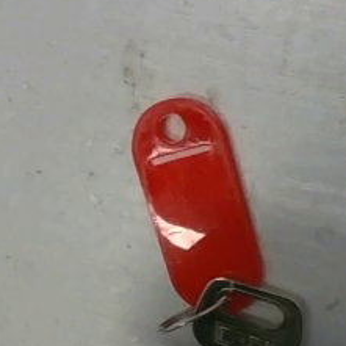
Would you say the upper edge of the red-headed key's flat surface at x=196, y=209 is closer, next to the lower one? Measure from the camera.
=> Yes.
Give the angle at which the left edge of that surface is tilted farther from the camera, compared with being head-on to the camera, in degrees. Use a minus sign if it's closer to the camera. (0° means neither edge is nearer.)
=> 26
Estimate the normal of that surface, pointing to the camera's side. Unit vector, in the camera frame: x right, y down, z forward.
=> [-0.45, 0.19, -0.87]
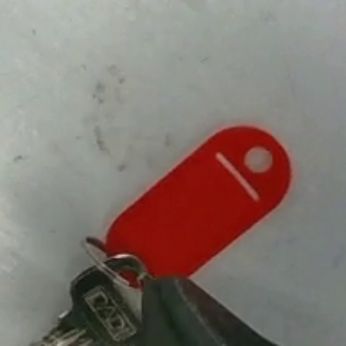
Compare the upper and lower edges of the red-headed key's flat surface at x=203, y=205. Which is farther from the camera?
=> Lower.
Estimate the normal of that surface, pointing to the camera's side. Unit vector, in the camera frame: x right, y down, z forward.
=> [0.02, 0.16, -0.99]
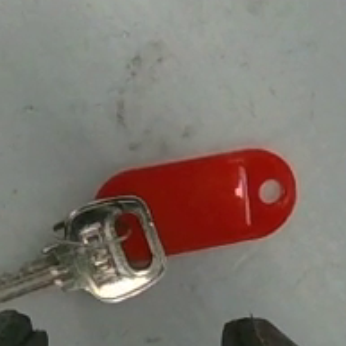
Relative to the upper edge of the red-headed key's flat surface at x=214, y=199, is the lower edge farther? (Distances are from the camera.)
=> Yes.
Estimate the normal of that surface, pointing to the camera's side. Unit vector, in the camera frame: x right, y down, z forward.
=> [0.22, 0.21, -0.95]
